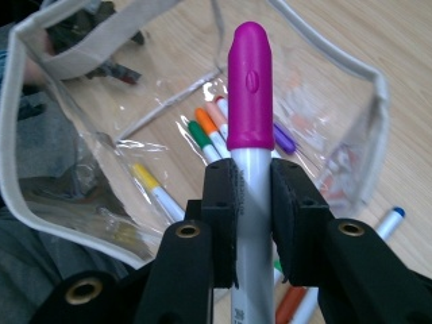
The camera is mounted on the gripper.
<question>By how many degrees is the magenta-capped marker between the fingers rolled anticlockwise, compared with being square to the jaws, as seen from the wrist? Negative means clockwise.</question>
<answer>1</answer>
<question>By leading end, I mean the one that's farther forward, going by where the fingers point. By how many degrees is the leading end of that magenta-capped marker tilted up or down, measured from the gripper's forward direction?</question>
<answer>64 deg up</answer>
